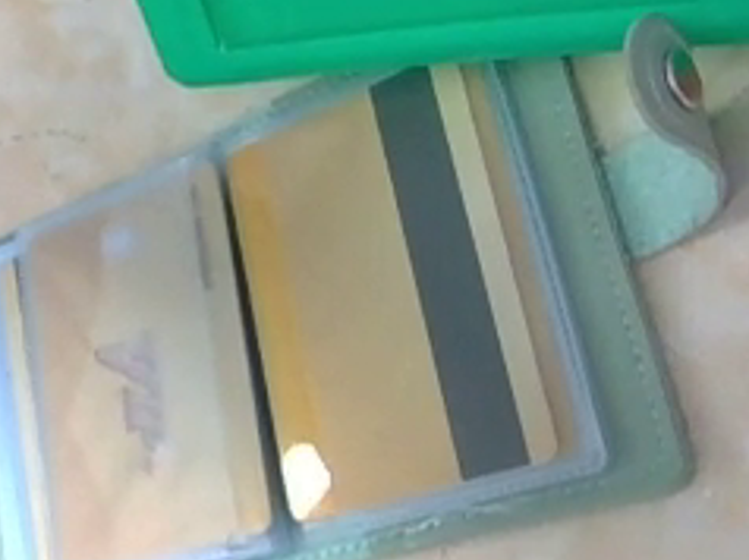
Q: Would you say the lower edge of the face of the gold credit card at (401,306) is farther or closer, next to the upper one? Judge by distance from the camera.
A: closer
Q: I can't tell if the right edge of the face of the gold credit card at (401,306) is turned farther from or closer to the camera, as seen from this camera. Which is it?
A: closer to the camera
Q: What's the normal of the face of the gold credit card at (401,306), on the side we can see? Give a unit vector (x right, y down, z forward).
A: [-0.45, -0.24, -0.86]
